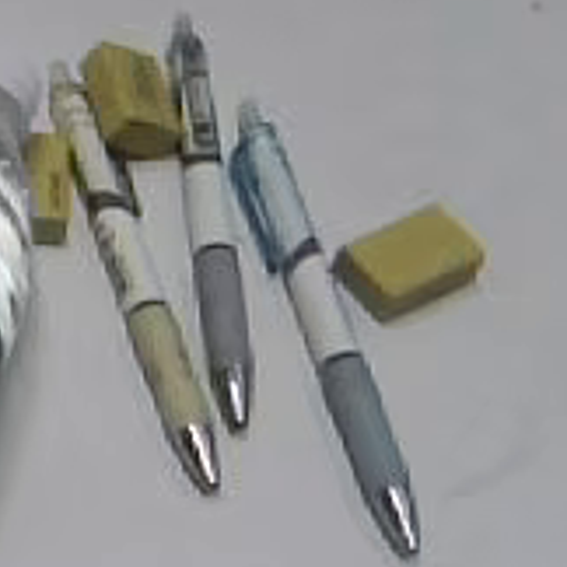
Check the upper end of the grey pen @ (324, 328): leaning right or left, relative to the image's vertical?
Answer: left
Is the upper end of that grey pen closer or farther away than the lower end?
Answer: farther away
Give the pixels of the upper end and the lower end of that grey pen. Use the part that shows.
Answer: (237, 105) and (413, 556)
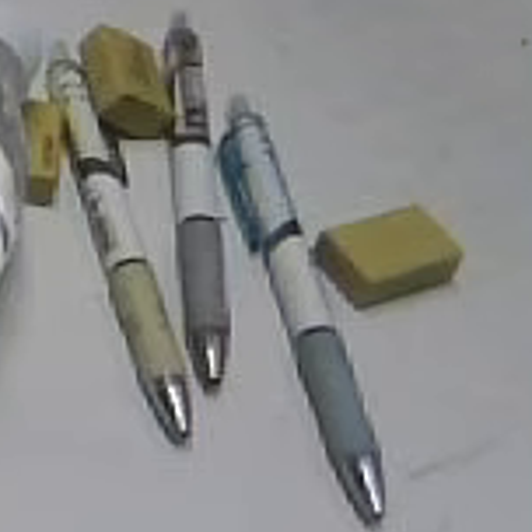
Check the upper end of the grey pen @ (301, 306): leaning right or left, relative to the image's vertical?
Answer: left
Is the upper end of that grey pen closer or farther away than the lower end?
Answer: farther away
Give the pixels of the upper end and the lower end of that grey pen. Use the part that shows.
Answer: (226, 99) and (380, 522)
